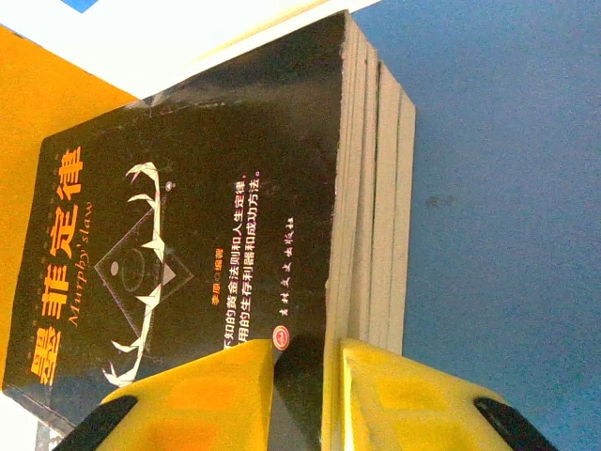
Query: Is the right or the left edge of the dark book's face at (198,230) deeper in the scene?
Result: left
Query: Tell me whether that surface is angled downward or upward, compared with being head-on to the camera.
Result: up
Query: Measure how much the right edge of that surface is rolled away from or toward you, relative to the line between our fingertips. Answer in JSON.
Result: {"direction": "toward", "degrees": 37}
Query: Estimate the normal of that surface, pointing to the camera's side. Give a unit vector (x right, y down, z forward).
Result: (-0.60, -0.14, -0.79)
